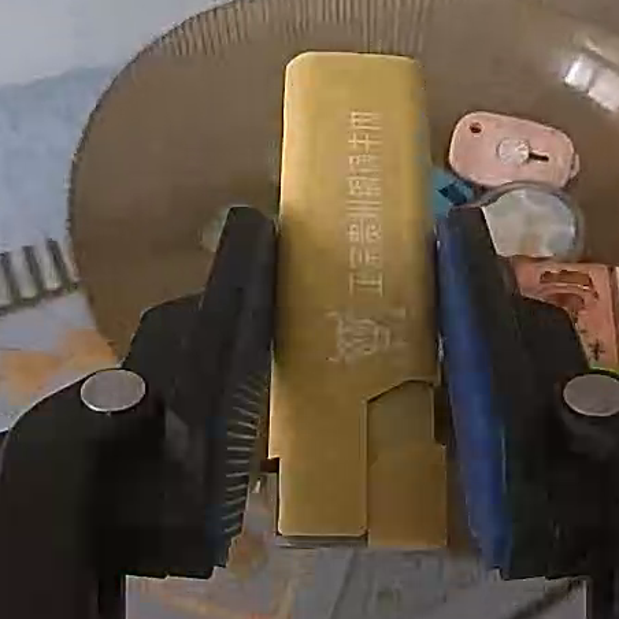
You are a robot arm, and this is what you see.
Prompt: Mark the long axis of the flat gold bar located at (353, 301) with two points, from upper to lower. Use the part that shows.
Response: (355, 51) and (351, 549)

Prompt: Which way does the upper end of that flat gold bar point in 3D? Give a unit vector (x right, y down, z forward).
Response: x=0.03, y=-0.96, z=0.26

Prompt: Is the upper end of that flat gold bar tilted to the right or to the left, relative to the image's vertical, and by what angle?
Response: right by 1°

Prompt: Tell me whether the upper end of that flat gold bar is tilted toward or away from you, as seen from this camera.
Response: away

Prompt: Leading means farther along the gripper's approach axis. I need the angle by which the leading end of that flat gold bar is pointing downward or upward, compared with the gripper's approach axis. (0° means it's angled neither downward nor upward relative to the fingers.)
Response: up by 40°

